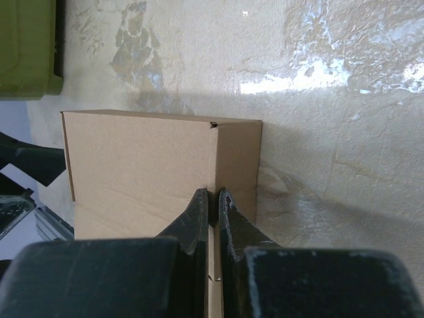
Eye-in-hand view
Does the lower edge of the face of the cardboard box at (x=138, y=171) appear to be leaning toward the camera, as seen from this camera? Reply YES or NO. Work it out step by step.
Normal (right, down, forward): [-0.62, 0.16, -0.77]
Result: NO
